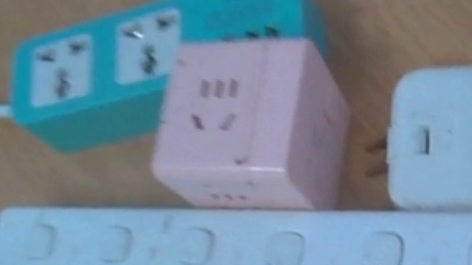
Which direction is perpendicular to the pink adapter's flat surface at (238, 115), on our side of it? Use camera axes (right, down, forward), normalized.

[-0.44, -0.46, -0.77]

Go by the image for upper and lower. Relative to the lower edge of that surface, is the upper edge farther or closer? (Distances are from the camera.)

Farther

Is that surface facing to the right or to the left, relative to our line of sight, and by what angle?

29 degrees left

